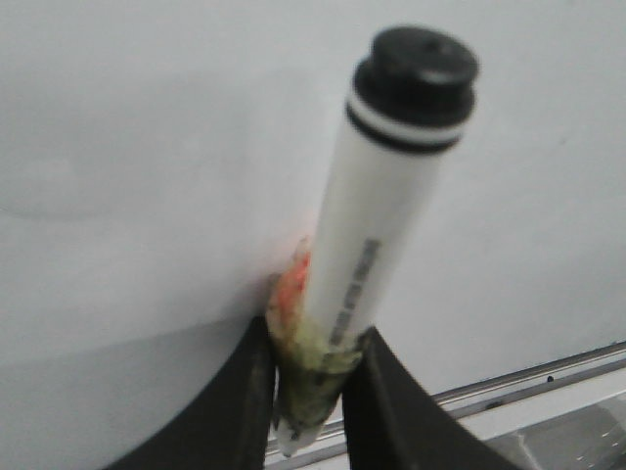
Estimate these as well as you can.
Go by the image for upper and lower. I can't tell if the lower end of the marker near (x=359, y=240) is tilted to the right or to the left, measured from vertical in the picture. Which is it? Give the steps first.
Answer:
Ends: lower (x=283, y=452); upper (x=435, y=31)
Result: Left.
